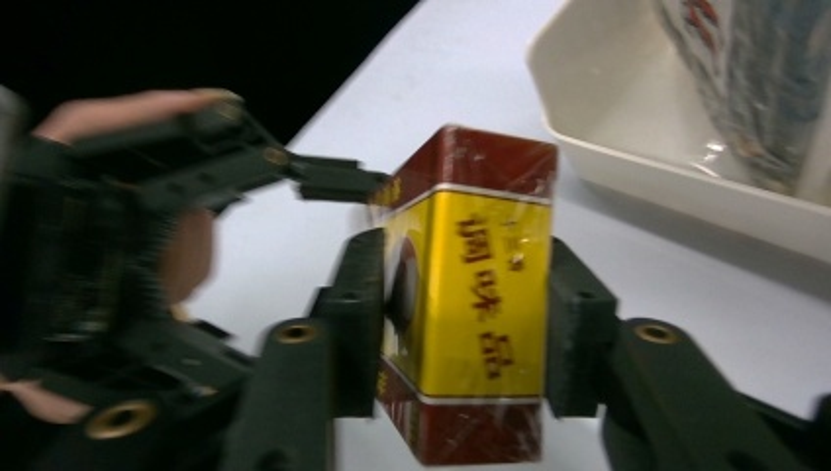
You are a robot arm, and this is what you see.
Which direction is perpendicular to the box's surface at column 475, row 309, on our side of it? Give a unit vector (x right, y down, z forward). x=0.20, y=0.01, z=-0.98
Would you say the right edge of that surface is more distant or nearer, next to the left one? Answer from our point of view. more distant
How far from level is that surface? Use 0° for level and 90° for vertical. 56°
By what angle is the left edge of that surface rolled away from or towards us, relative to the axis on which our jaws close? towards by 11°
